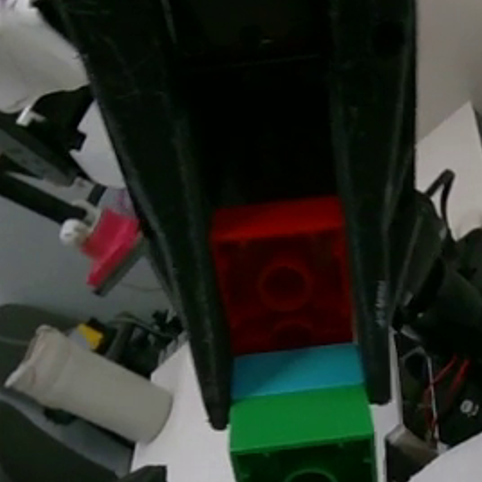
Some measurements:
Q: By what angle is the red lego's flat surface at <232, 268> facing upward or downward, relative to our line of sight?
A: 21 deg down
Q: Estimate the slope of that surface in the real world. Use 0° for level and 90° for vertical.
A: 80 deg
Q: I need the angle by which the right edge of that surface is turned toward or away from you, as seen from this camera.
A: 3 deg toward
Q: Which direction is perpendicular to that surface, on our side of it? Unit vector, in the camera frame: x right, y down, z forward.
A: [-0.04, 0.32, -0.95]
